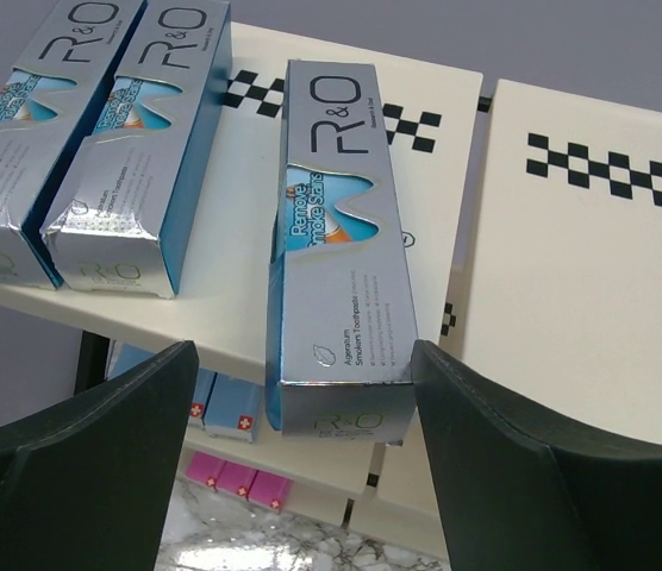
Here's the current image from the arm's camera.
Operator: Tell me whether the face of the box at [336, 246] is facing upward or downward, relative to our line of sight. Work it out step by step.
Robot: Normal (right, down, forward): (0.10, -0.58, -0.81)
Result: Upward.
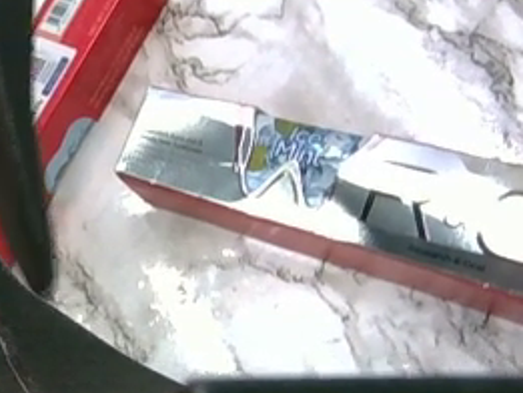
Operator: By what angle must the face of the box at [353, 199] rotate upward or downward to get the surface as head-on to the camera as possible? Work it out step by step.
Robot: Normal (right, down, forward): (-0.33, -0.29, -0.90)
Result: Turn it 17° downward.
